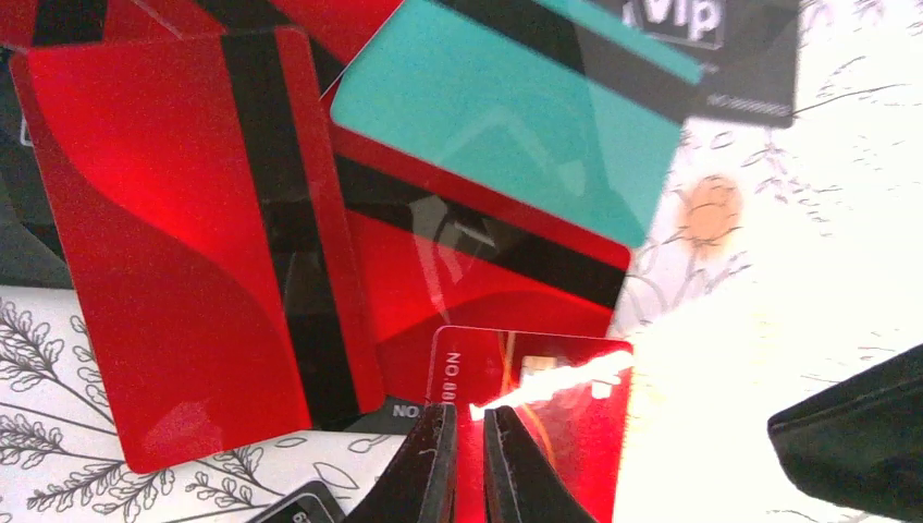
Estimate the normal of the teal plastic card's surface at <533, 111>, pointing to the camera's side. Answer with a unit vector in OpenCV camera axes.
(0.25, 0.03, -0.97)
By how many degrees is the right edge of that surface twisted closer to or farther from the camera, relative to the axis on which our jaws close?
16 degrees farther
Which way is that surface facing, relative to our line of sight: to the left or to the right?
right
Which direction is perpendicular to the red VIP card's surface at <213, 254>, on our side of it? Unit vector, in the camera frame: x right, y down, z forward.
(0.24, 0.05, -0.97)
